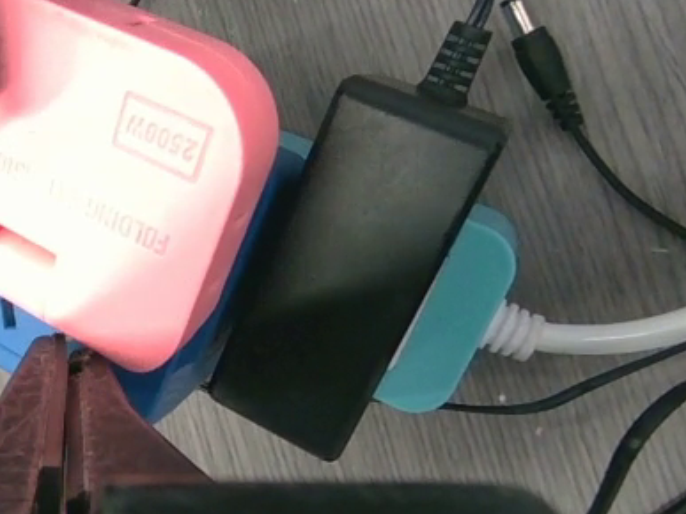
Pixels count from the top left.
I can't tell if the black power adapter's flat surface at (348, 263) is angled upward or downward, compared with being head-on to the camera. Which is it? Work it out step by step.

Normal (right, down, forward): (-0.13, 0.16, -0.98)
Result: down

